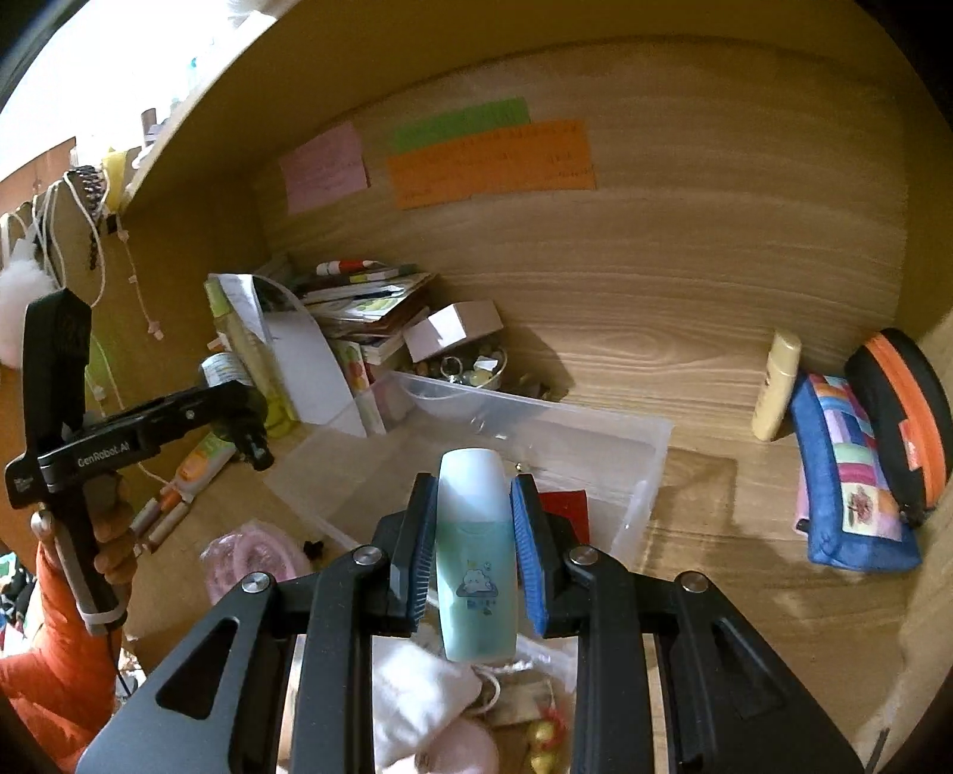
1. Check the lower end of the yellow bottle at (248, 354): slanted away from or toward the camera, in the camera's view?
Away from the camera.
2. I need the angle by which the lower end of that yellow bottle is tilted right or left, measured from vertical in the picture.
31° right.
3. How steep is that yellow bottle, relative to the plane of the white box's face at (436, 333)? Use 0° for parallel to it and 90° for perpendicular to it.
22°.
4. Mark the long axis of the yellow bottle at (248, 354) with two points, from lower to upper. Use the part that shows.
(296, 427) and (207, 279)
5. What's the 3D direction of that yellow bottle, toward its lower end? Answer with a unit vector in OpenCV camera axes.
(0.23, 0.76, 0.60)
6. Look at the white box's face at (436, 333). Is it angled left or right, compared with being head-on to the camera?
Left.
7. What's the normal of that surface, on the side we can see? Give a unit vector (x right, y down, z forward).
(-0.51, 0.30, -0.81)
